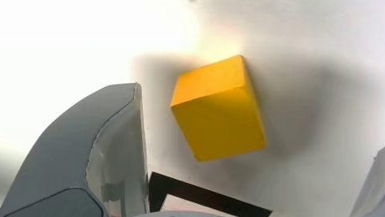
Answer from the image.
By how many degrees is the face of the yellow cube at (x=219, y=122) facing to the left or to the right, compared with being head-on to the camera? To the left by 1 degree.
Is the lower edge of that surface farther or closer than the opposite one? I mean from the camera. Farther.
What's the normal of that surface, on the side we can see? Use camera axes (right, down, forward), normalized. (-0.09, 0.50, -0.86)
